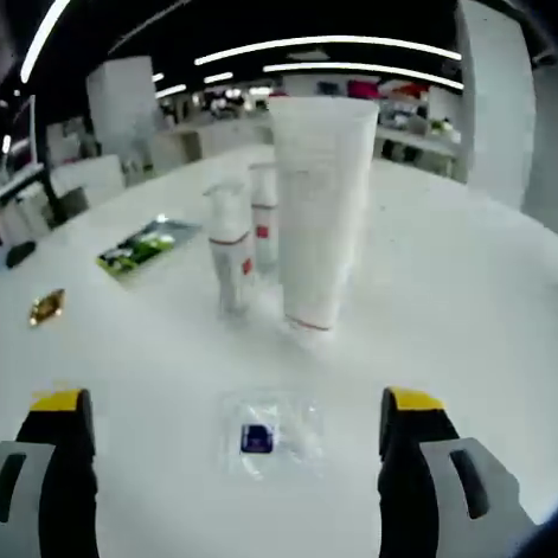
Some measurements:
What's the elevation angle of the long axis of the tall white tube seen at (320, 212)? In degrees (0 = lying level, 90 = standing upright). 87°
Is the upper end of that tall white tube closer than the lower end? yes
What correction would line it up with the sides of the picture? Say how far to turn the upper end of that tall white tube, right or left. turn it 4° left
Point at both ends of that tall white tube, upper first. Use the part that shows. (322, 96) and (306, 328)
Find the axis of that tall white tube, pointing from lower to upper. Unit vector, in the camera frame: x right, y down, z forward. (0.02, -0.80, -0.60)
